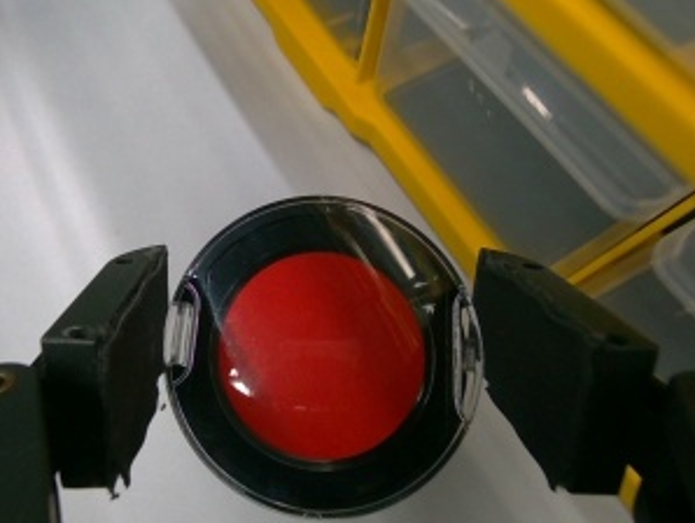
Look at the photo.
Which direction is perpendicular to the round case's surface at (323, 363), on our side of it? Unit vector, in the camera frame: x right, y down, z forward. [0.09, -0.25, -0.96]
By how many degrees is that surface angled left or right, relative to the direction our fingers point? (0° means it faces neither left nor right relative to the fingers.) left by 5 degrees
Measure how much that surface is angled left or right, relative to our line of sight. right by 2 degrees
